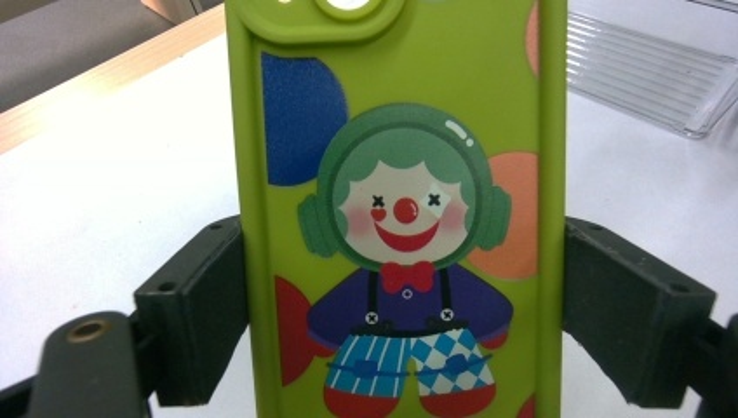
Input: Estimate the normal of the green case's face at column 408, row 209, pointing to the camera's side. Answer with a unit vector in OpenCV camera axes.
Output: x=0.02, y=0.13, z=-0.99
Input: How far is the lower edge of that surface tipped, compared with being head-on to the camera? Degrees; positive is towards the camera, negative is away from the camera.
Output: -7
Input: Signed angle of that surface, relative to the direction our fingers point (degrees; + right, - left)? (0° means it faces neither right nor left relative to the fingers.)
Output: 1
